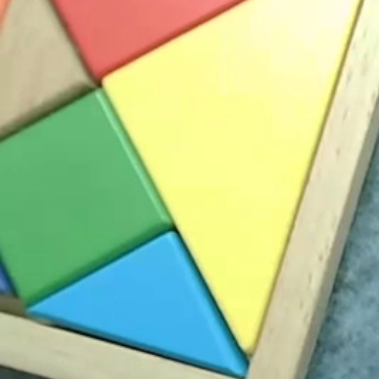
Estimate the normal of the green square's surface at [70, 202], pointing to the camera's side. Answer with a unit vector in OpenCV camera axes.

[-0.40, -0.26, -0.88]

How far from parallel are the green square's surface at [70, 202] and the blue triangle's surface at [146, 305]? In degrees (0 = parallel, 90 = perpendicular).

2 deg

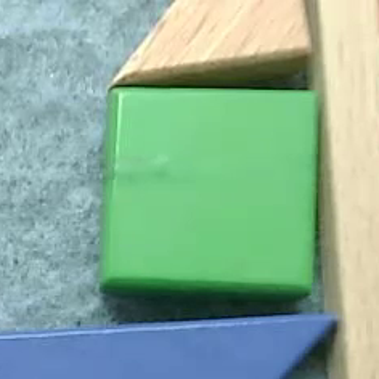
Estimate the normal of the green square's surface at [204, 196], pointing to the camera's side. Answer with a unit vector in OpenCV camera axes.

[0.18, -0.30, -0.94]

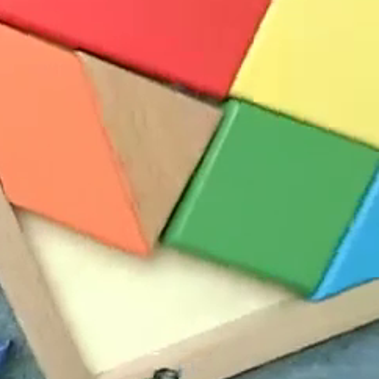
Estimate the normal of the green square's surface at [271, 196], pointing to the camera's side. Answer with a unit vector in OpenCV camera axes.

[0.33, 0.12, -0.94]

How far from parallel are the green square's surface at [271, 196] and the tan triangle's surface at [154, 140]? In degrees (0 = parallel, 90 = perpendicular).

1 deg

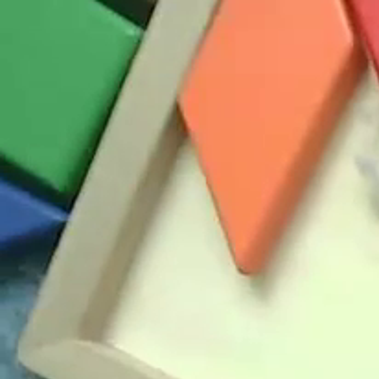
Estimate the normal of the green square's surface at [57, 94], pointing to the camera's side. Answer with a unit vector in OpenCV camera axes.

[-0.42, -0.12, -0.90]

